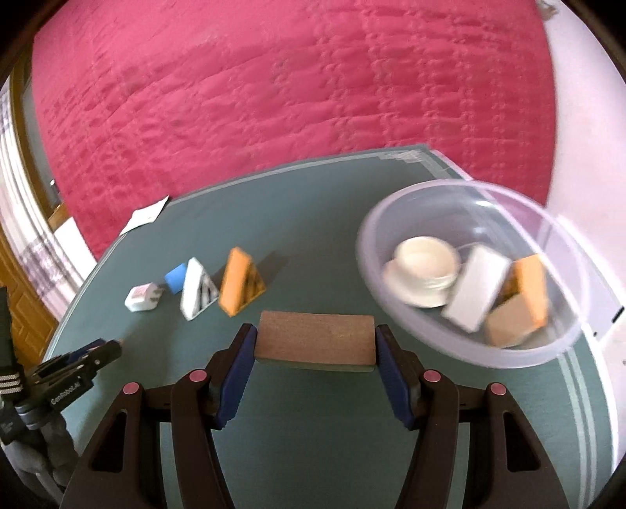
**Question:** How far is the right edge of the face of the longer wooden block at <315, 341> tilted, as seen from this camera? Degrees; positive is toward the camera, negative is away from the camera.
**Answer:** 4

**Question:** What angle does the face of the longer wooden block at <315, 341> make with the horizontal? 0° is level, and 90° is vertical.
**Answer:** 16 deg

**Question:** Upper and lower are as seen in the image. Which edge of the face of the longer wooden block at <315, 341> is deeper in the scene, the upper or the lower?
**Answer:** the upper edge

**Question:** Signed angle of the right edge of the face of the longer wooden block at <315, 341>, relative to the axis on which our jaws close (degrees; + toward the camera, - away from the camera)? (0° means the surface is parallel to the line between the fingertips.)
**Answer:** 4

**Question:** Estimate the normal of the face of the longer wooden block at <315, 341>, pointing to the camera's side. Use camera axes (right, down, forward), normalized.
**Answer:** (-0.08, -0.59, -0.81)

